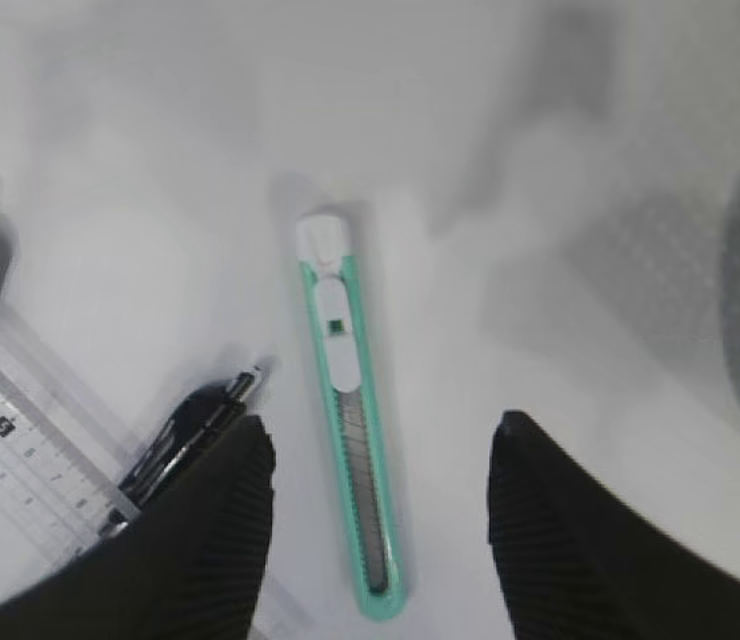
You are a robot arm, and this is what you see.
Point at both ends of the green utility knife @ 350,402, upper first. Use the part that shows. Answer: 318,208 and 387,619
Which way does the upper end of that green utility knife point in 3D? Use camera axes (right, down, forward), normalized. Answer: (-0.15, -0.94, -0.30)
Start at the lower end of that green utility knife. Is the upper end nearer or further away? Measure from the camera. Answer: nearer
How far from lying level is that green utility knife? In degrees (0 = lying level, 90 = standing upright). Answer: 4°
